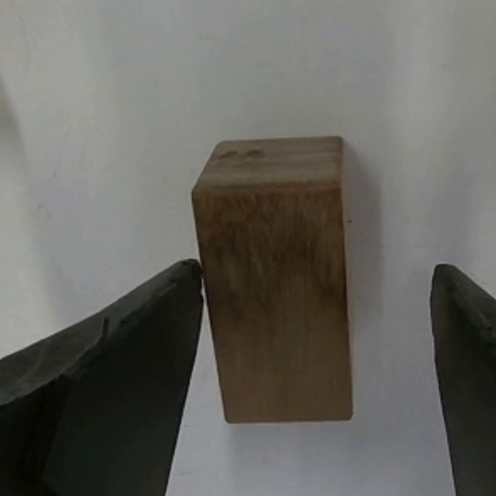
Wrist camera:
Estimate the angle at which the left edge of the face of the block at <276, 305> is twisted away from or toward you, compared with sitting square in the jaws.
2 degrees toward me.

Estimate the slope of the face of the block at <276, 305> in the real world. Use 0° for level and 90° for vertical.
3 degrees.

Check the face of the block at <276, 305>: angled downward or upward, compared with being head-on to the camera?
Downward.

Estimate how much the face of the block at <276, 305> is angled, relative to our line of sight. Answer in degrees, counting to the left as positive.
4

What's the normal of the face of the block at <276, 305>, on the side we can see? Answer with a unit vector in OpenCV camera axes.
x=-0.09, y=0.47, z=-0.88

